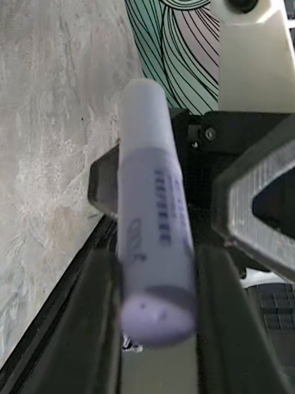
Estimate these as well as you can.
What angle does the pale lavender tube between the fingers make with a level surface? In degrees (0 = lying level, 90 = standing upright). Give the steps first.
Ends: lower 162,346; upper 141,79
Axis, upper to lower (right, down, forward): (0.05, 0.58, -0.81)
Up: (0.91, -0.07, -0.41)
Result: 20 deg
